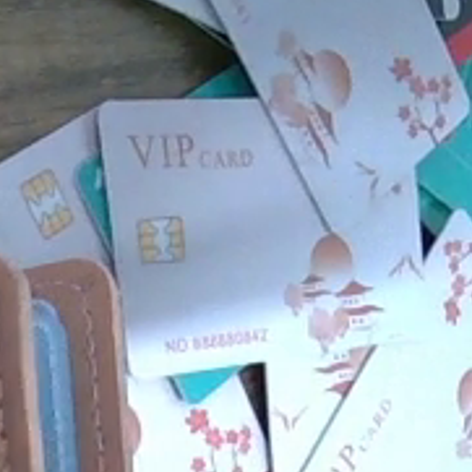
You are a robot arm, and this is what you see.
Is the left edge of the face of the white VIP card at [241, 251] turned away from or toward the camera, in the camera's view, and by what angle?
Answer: 44° toward the camera
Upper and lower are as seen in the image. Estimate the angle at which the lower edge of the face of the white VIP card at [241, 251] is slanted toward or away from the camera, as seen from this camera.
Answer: 13° toward the camera
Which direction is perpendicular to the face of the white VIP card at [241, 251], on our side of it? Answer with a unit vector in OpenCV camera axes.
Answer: [0.68, -0.18, -0.71]
